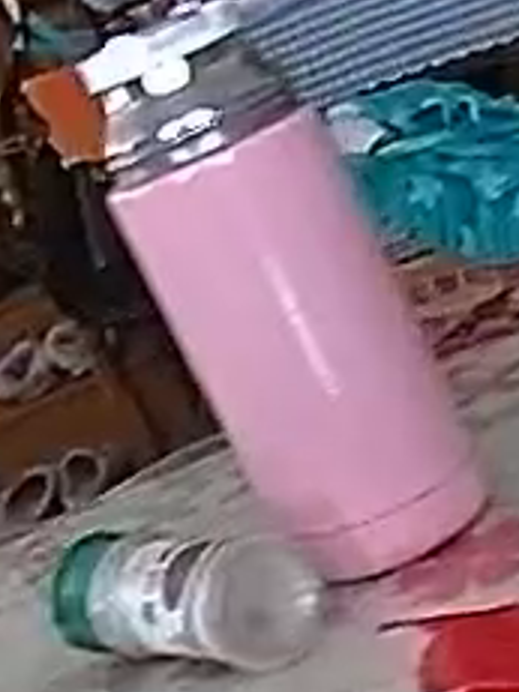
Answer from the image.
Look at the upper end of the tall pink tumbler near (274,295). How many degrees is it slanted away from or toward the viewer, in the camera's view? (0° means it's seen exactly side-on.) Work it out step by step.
Ends: upper (139,34); lower (405,561)
Axis, lower to upper (right, down, forward): x=-0.44, y=-0.89, z=-0.15
Result: toward the viewer by 8 degrees

